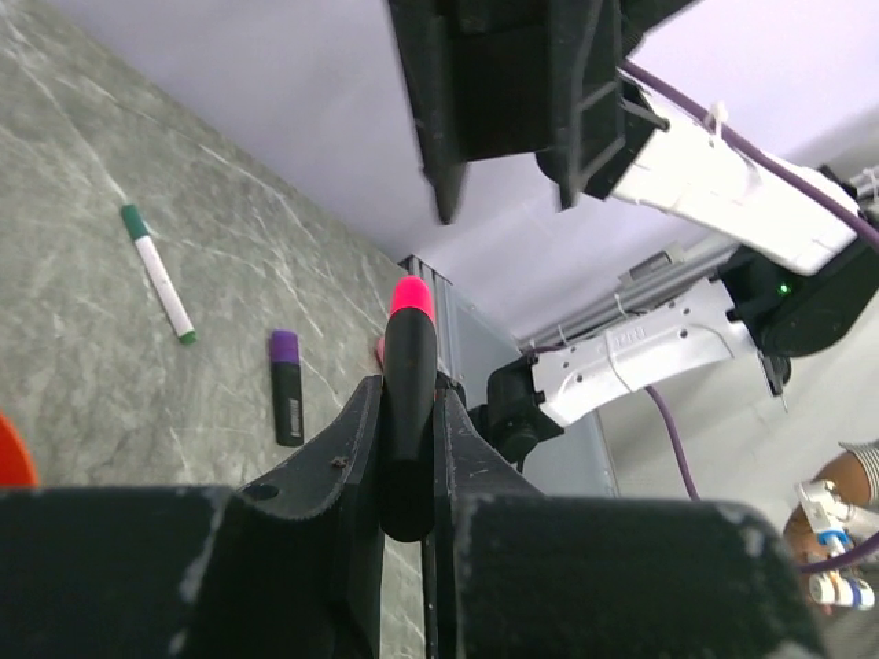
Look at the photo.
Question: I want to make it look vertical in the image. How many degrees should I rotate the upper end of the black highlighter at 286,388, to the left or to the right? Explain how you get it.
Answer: Ends: upper 281,331; lower 291,447
Result: turn it right by 5 deg

